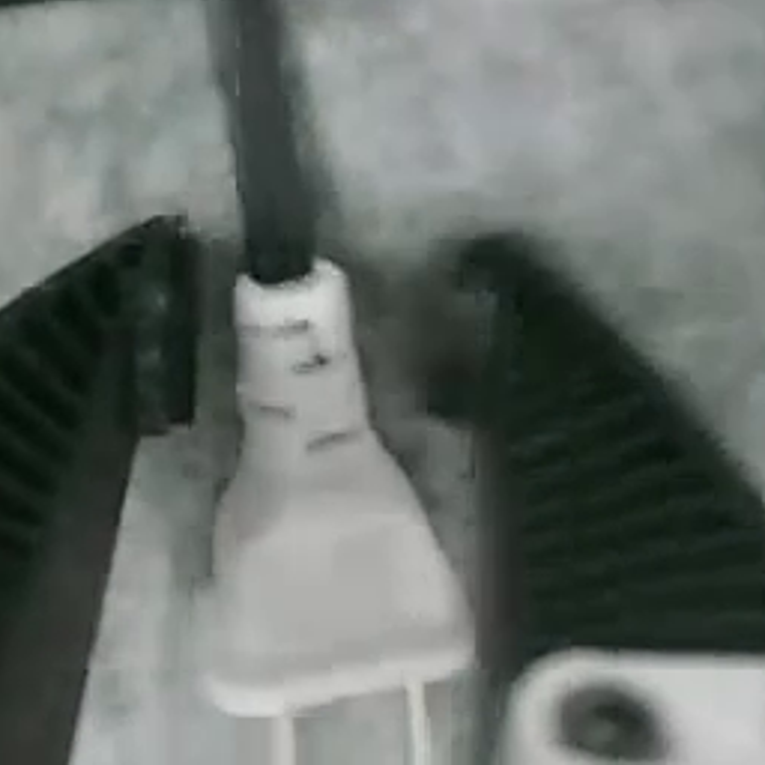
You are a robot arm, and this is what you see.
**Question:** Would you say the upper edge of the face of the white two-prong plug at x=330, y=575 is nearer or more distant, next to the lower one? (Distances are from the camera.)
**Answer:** Nearer

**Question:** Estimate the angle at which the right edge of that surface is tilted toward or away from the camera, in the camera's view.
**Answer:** 5 degrees away from the camera

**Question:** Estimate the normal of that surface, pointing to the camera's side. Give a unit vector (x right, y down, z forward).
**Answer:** [0.11, 0.32, -0.94]

